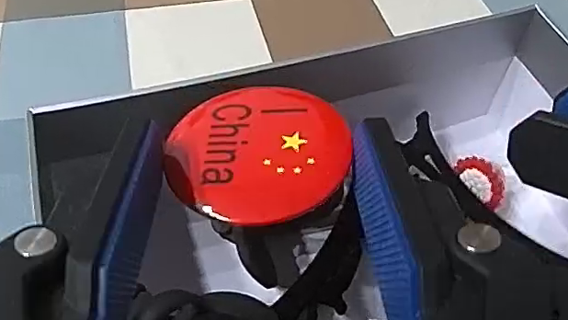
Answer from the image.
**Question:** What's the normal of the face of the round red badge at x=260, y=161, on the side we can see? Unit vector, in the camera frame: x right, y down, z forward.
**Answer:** (-0.04, -0.58, -0.81)

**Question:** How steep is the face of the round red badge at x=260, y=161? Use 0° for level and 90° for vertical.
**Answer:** 8 deg

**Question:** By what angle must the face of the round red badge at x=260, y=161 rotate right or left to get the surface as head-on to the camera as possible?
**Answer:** turn it 5 deg right

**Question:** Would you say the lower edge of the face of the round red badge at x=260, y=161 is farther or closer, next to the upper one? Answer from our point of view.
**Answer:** closer

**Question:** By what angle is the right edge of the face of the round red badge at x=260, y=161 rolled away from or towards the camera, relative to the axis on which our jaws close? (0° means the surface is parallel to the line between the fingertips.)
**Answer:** 5 deg towards

